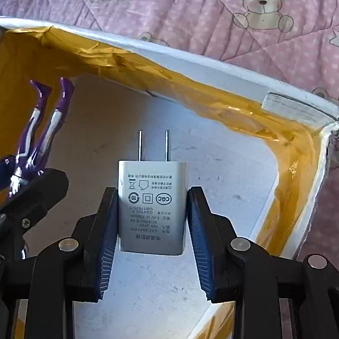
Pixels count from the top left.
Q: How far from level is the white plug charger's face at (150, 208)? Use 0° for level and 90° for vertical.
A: 10 degrees
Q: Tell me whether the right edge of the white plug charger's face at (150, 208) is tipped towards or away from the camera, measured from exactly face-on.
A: Towards
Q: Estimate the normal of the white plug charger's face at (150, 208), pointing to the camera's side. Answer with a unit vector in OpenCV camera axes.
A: (-0.09, 0.03, -1.00)
